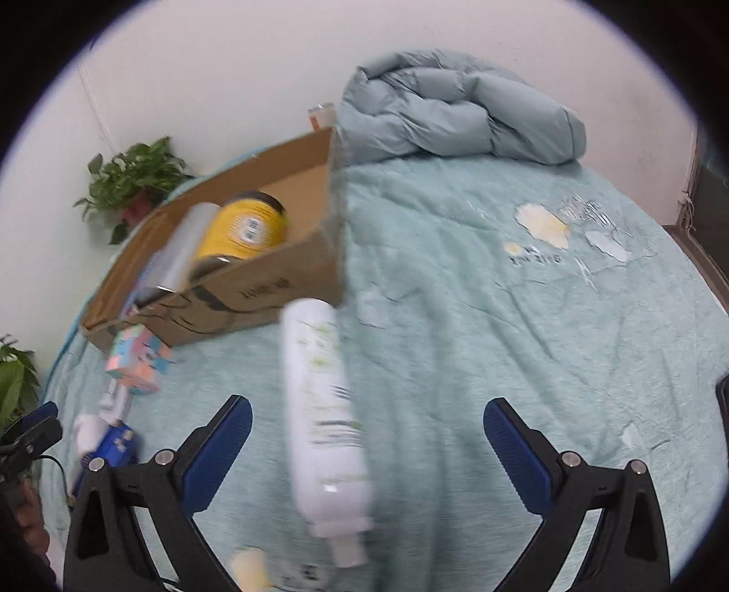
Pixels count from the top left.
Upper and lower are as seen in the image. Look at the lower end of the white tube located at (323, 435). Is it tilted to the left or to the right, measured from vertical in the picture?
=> Right.
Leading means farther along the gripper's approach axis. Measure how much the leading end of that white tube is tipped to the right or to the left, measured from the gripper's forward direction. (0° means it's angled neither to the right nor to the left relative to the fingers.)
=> Left by 14°.
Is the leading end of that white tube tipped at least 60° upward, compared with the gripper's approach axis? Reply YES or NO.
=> NO
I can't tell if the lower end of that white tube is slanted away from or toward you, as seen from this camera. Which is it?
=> Toward.
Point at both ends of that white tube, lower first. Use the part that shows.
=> (349, 567) and (307, 298)
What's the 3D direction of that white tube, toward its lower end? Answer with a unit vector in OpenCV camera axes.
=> x=0.19, y=0.73, z=-0.65
